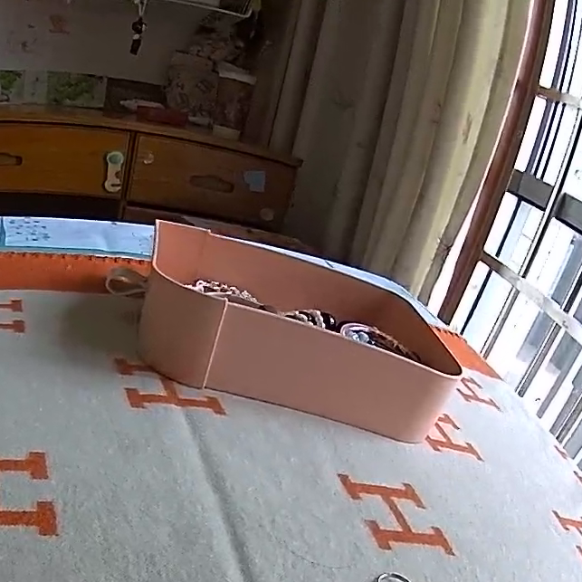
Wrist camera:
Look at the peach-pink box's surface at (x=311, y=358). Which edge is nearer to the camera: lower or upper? upper
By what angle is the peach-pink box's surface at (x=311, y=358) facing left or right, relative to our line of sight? 12 deg right
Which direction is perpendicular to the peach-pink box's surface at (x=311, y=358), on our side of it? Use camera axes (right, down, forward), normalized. x=0.17, y=0.34, z=-0.92
